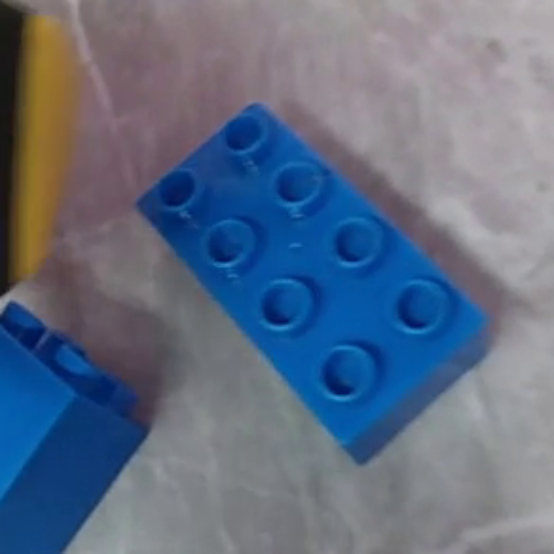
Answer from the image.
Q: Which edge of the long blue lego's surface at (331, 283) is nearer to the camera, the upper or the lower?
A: Lower.
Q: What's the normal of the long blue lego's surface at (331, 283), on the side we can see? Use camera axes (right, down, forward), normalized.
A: [-0.26, -0.40, -0.88]
